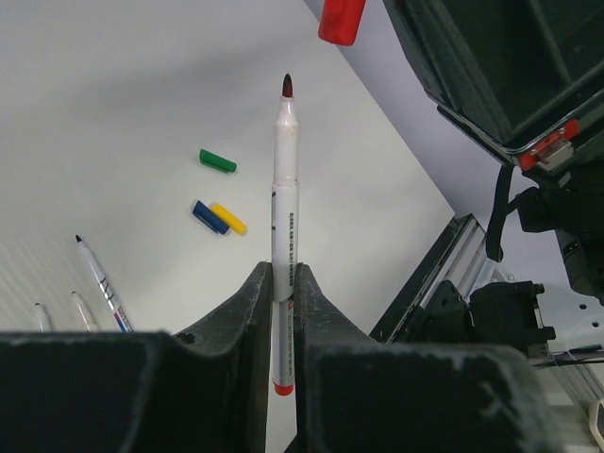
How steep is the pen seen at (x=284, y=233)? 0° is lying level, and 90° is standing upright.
38 degrees.
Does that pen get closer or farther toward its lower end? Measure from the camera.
Farther.
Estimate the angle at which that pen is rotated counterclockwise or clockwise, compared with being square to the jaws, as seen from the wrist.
3 degrees clockwise.
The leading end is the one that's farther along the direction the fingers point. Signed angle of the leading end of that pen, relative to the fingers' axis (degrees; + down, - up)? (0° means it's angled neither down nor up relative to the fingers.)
-60
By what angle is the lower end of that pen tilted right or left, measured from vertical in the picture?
1 degree left.
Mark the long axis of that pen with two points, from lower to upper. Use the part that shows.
(x=281, y=394) and (x=287, y=74)
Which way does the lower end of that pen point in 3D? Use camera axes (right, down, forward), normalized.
(-0.03, 0.94, 0.34)
